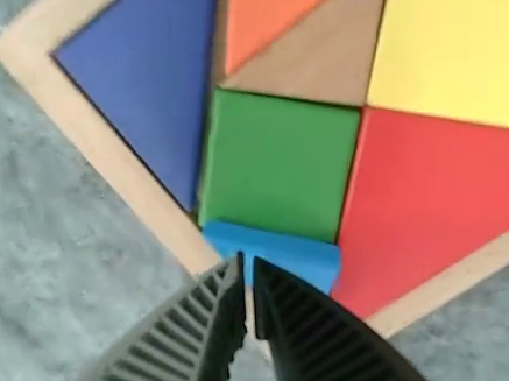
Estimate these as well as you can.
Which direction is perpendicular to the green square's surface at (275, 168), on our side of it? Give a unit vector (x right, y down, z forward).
[-0.07, 0.37, -0.93]
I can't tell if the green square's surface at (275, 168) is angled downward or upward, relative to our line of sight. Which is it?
Downward.
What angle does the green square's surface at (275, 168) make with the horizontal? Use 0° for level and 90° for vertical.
1°.
